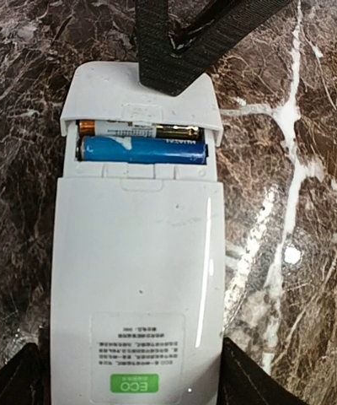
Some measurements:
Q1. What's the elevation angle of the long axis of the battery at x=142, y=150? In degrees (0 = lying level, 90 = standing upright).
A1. 0 degrees

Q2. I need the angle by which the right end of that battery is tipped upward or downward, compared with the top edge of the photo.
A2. 3 degrees downward

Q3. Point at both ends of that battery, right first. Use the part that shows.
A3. x=206, y=155 and x=77, y=147

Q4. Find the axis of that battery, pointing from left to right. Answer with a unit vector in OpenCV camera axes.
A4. [0.99, 0.06, 0.12]

